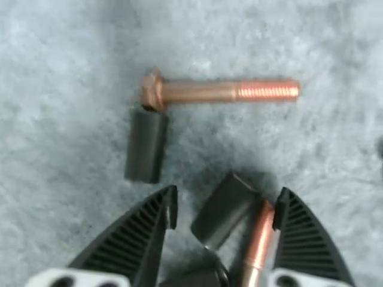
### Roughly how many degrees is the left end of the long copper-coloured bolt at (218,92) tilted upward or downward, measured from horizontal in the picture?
downward by 2 degrees

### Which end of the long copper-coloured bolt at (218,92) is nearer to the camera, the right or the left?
the right end

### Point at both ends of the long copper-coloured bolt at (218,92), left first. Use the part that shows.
(140,94) and (299,89)

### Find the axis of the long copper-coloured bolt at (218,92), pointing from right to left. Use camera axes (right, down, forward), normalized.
(-0.97, -0.01, 0.23)

